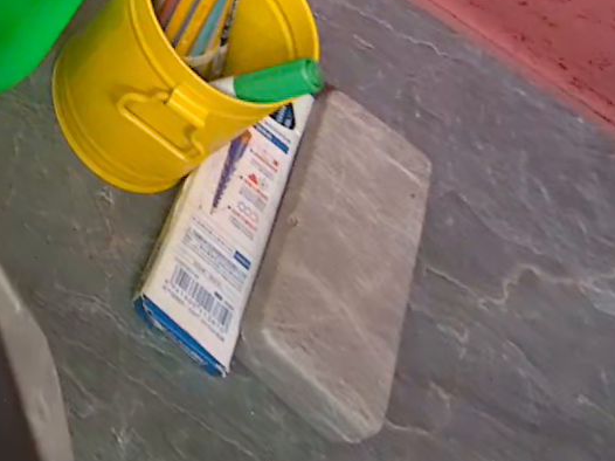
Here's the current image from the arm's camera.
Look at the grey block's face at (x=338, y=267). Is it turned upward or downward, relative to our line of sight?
Up.
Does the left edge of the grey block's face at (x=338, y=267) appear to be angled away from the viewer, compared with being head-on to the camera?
No.
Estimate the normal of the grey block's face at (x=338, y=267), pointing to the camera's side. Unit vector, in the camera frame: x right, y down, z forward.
[0.58, -0.33, -0.75]
